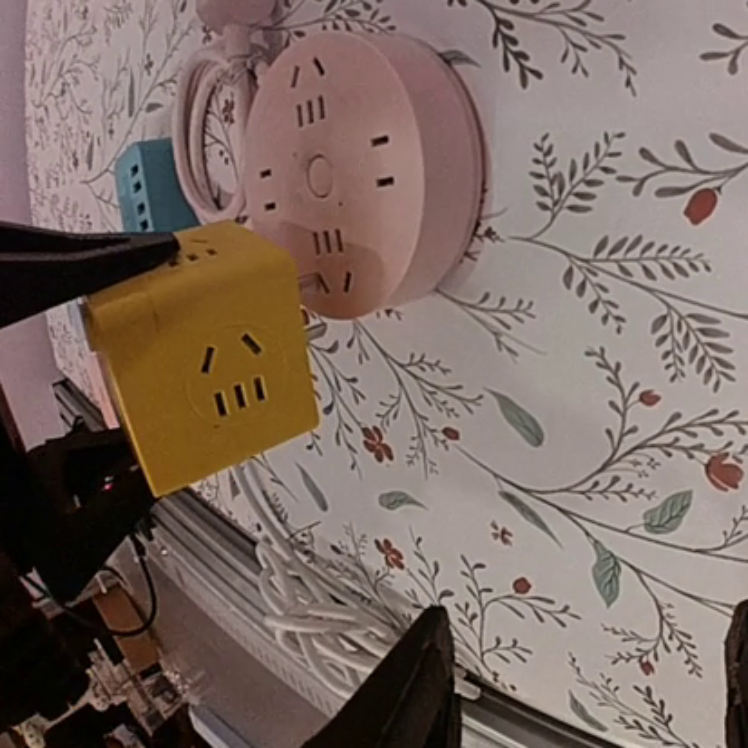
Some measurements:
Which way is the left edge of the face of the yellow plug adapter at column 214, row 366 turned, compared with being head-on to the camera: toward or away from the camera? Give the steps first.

Normal (right, down, forward): x=0.55, y=0.35, z=-0.76
Result: toward the camera

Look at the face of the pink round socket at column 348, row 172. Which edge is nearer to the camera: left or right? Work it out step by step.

Normal (right, down, forward): x=-0.72, y=0.32, z=-0.62
Result: the right edge

